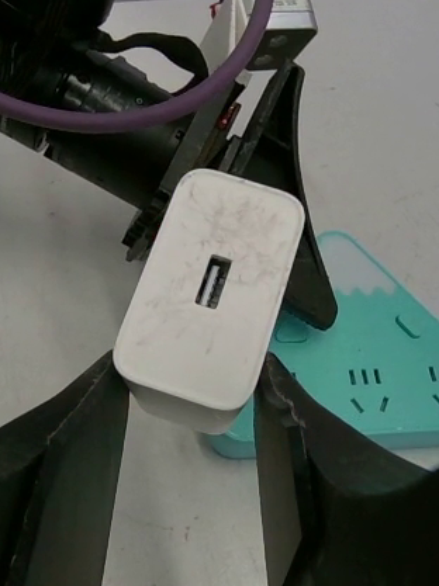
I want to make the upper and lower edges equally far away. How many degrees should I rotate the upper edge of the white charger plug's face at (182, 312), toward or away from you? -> turn it 16 degrees toward me
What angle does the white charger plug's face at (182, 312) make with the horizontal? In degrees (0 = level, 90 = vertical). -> 23 degrees
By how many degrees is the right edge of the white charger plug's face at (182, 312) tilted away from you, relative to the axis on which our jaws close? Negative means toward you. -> 1
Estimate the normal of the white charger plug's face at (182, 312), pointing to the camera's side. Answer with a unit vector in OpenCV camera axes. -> (0.04, -0.31, -0.95)
